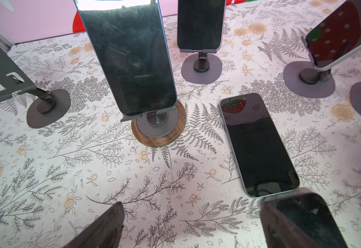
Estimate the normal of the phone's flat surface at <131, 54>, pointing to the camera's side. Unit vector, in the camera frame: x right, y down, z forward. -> x=0.09, y=0.43, z=-0.90
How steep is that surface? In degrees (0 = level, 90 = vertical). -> 57°.
